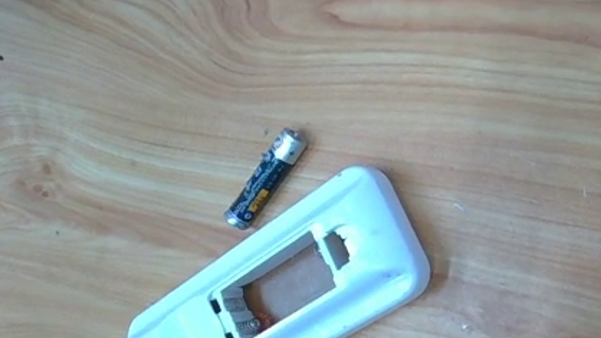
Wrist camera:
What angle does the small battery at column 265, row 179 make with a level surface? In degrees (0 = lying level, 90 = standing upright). 1 degree
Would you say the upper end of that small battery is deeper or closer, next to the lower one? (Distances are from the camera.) closer
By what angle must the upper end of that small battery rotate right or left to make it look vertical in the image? turn it 35 degrees left
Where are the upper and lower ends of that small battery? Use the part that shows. column 298, row 133 and column 233, row 226
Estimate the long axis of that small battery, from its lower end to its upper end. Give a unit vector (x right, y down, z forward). (0.56, -0.77, -0.30)
